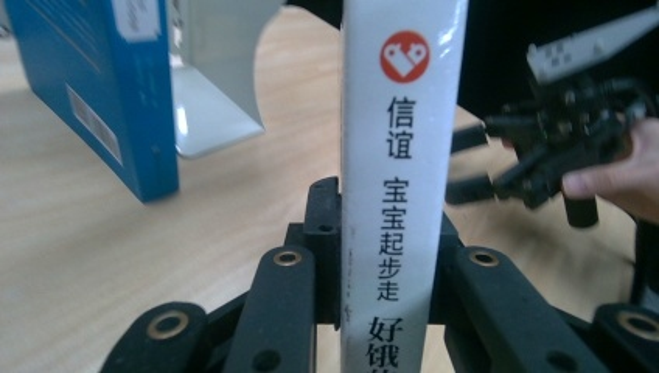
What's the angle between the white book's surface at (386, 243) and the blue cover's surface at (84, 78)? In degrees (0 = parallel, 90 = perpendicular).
38°
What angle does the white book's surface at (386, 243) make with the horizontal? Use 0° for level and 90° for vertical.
64°
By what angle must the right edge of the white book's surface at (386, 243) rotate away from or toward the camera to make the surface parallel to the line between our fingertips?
turn it away from the camera by 3°
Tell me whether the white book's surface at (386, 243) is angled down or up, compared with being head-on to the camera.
down
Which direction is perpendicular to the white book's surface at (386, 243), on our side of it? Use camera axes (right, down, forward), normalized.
[-0.05, 0.30, -0.95]
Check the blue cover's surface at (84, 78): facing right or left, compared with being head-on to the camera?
left
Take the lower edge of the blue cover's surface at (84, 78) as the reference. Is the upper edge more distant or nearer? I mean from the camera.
nearer
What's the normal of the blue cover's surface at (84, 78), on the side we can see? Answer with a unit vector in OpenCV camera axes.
[-0.62, 0.42, -0.67]
